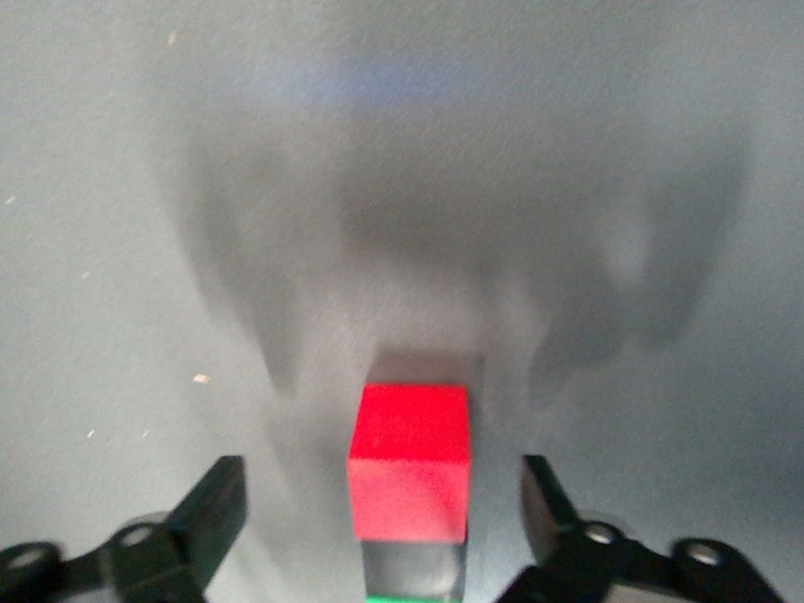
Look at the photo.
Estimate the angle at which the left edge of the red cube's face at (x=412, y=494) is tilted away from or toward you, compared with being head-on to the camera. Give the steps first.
Normal (right, down, forward): [-0.06, 0.45, -0.89]
Result: 4 degrees away

